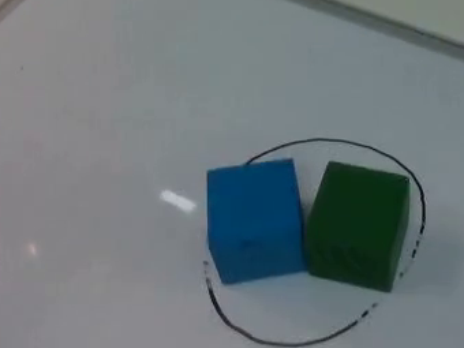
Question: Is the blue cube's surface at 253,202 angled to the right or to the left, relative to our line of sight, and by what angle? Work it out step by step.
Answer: Normal (right, down, forward): x=-0.13, y=-0.53, z=-0.84
Result: Left by 7 degrees

